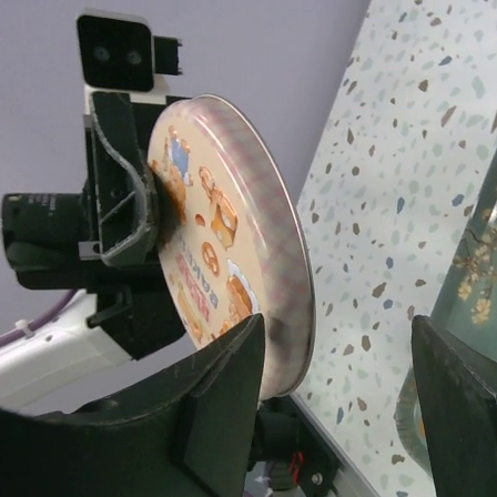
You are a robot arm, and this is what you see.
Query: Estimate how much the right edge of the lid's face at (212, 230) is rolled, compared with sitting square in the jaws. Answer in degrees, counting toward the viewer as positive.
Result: 50
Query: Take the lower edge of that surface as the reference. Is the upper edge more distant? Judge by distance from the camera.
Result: No.
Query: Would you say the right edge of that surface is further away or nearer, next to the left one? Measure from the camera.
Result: Nearer.
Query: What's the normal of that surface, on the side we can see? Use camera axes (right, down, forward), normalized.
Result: [-0.87, 0.23, -0.44]
